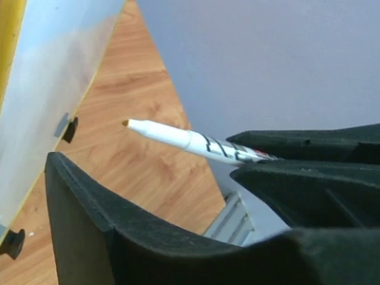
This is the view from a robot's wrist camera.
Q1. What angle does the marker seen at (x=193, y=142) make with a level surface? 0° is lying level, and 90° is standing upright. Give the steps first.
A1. Ends: left (x=123, y=121); right (x=276, y=165)
Axis, right to left (right, down, forward): [-0.81, -0.24, -0.54]
Up: [0.89, -0.29, -0.36]
Result: 27 degrees.

